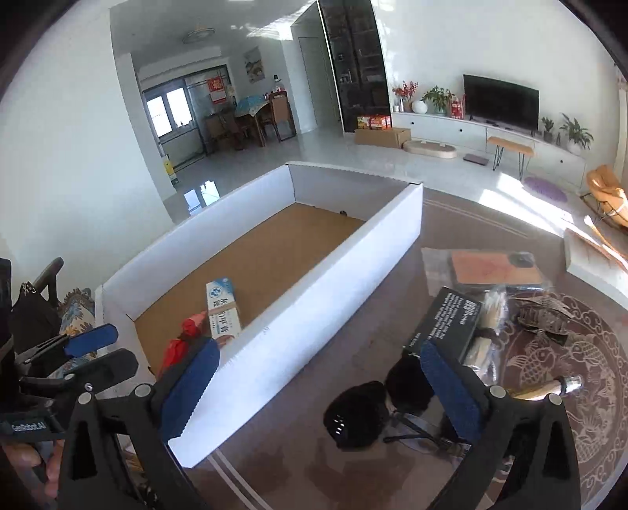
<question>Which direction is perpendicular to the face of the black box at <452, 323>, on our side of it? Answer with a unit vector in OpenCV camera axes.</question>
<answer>x=-0.16, y=-0.79, z=-0.59</answer>
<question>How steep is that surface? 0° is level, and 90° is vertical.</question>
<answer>3 degrees</answer>
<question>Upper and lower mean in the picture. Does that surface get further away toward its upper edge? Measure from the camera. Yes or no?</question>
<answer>Yes</answer>
